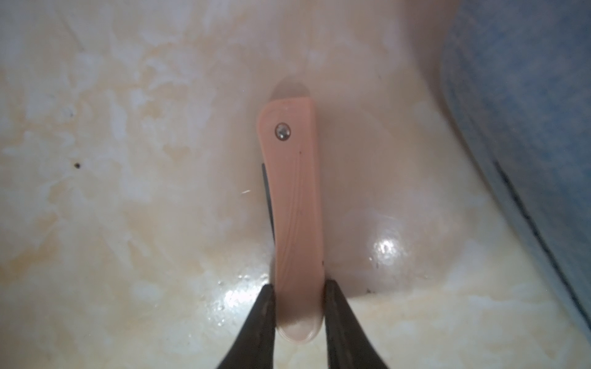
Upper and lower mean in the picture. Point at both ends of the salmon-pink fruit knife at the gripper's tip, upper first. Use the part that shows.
x=284, y=78 and x=306, y=342
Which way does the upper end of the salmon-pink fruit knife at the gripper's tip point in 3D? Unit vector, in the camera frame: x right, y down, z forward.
[-0.08, -0.98, -0.15]
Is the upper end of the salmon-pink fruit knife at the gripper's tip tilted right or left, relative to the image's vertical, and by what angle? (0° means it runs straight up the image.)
5° left.
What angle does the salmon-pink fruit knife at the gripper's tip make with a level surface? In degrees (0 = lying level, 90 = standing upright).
4°.
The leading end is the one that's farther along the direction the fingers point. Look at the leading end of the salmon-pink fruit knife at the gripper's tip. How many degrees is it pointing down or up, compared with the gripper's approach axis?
72° up.
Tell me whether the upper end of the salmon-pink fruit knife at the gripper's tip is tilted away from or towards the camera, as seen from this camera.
Towards.
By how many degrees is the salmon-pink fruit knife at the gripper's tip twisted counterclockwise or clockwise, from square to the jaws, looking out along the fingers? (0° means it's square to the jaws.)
5° counterclockwise.
